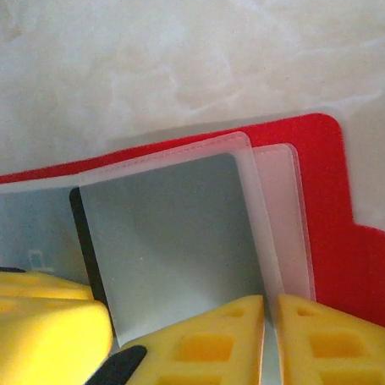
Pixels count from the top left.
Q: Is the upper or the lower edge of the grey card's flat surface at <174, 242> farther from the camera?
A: lower
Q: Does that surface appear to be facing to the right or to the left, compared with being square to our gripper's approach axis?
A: left
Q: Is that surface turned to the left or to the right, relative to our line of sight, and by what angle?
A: left by 37 degrees
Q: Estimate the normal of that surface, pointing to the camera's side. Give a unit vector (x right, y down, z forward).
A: [-0.55, 0.10, -0.83]
